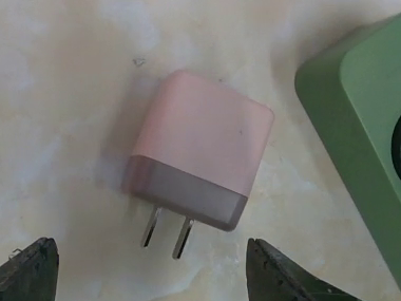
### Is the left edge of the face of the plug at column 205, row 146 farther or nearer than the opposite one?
Nearer.

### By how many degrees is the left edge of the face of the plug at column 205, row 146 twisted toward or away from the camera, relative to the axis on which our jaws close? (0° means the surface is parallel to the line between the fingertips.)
11° toward.

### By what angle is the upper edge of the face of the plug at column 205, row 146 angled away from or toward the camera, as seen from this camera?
4° away.

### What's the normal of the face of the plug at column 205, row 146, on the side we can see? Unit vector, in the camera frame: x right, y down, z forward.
[0.29, -0.05, -0.96]

